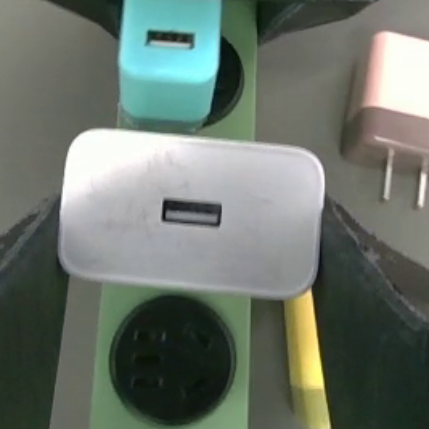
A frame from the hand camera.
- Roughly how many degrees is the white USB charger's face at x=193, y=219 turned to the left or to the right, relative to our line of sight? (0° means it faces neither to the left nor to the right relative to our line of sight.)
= 0°
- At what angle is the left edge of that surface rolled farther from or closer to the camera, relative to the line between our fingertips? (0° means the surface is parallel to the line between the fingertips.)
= 0°
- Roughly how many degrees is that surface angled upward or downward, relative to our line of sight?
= 1° upward
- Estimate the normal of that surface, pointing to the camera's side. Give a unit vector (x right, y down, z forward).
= x=0.03, y=-0.03, z=-1.00
